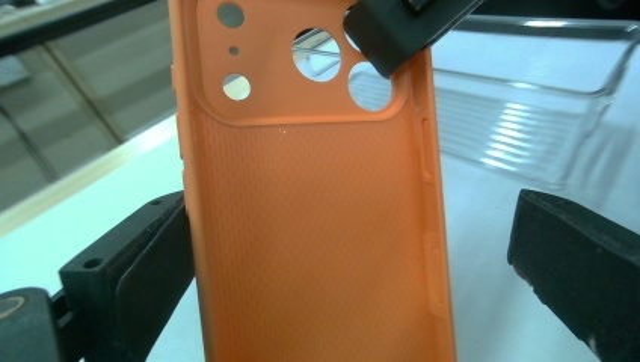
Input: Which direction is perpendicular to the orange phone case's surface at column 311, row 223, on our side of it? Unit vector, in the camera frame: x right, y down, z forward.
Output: (0.21, 0.01, -0.98)
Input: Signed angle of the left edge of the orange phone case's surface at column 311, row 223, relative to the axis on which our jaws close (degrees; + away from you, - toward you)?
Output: -12
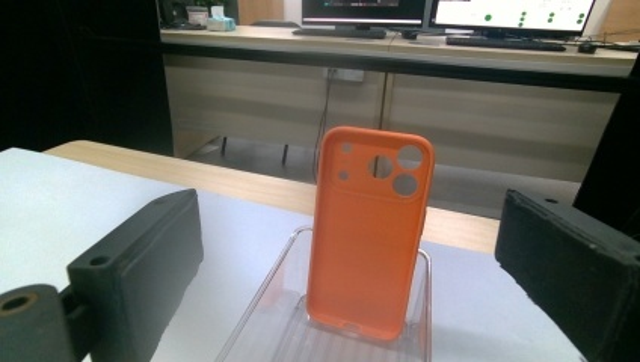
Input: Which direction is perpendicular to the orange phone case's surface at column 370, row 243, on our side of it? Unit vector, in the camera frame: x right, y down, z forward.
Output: (-0.26, 0.22, -0.94)
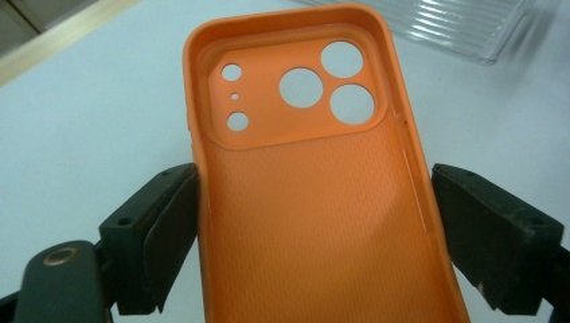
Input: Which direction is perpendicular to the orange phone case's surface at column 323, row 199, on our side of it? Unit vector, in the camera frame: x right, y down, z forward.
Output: (-0.03, -0.23, -0.97)
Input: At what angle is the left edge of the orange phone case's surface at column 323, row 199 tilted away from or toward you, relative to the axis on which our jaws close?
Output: Away by 2 degrees.
